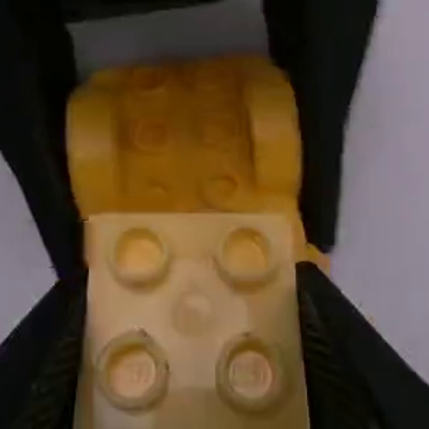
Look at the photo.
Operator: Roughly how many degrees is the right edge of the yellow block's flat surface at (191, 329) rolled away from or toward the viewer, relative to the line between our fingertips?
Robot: 3° away
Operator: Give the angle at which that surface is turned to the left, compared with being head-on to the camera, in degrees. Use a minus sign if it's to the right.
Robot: -2
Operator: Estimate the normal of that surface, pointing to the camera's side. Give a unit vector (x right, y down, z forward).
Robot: [0.06, -0.28, -0.96]
